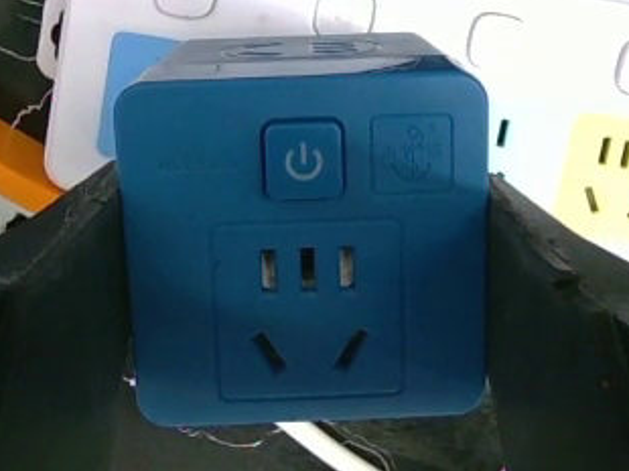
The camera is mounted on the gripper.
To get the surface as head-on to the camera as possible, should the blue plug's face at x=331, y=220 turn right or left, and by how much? Turn it left by 2°
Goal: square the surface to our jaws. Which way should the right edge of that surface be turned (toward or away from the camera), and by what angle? Turn it toward the camera by 1°
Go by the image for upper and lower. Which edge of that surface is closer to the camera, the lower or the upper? Upper
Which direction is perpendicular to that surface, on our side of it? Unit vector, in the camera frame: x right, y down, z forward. x=0.02, y=0.31, z=-0.95
